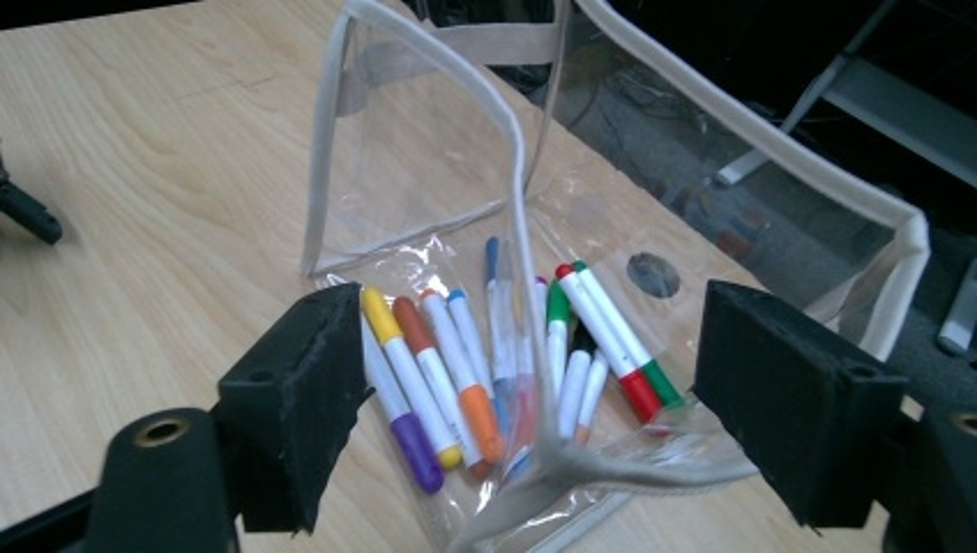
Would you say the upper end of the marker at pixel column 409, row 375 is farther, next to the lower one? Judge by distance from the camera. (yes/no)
yes
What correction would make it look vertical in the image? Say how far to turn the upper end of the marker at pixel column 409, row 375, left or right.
turn it 27 degrees right
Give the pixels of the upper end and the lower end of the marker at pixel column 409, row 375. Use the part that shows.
column 365, row 287 and column 455, row 466
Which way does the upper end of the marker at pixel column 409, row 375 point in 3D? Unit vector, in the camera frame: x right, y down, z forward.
x=-0.49, y=-0.76, z=0.43
